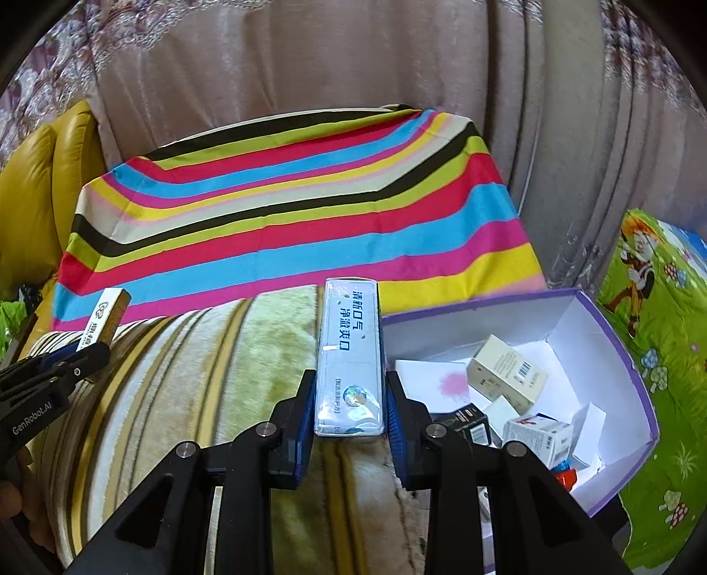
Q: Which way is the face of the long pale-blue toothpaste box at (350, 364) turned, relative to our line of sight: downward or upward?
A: Upward
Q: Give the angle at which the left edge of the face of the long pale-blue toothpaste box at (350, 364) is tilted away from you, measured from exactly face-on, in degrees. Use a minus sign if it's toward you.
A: -4
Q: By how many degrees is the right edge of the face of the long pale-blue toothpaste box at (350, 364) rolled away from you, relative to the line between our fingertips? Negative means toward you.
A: 3
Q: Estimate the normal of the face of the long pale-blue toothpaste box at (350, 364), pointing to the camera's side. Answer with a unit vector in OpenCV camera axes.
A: [0.07, -0.61, -0.79]
